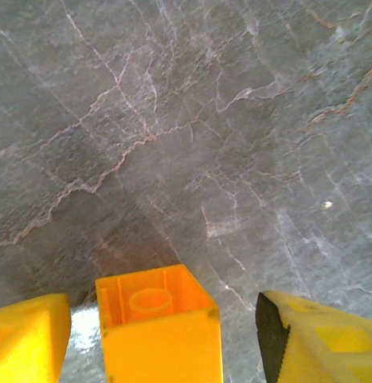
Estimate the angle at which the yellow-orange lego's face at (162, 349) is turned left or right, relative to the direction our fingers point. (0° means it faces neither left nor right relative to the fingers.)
12 degrees right

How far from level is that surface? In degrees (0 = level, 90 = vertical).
3 degrees

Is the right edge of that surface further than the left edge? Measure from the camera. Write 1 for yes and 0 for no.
1

